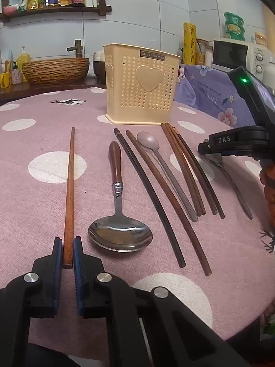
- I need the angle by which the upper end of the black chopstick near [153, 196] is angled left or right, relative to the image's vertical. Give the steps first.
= Ends: upper [114, 128]; lower [183, 267]
Result: Left by 26 degrees
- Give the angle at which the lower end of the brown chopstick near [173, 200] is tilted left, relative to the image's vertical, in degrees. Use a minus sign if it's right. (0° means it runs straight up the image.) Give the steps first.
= Ends: lower [208, 275]; upper [126, 131]
Result: -30
